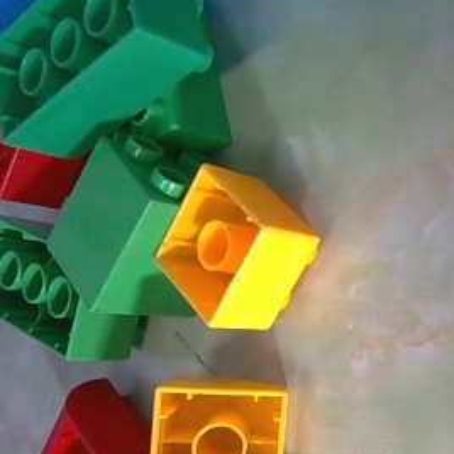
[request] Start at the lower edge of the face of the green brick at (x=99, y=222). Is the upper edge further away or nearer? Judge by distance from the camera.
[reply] Further away.
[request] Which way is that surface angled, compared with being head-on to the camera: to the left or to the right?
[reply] Left.
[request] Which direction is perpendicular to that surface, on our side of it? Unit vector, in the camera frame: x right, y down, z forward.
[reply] x=-0.78, y=-0.14, z=-0.61
